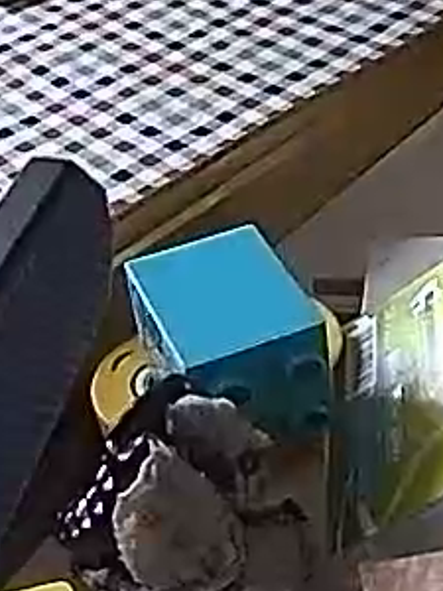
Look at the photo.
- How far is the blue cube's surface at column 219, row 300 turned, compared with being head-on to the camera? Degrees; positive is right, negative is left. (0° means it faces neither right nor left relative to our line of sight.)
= -10
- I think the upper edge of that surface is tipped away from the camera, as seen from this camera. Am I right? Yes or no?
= yes
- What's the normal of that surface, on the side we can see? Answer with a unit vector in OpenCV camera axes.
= (-0.11, -0.74, -0.67)
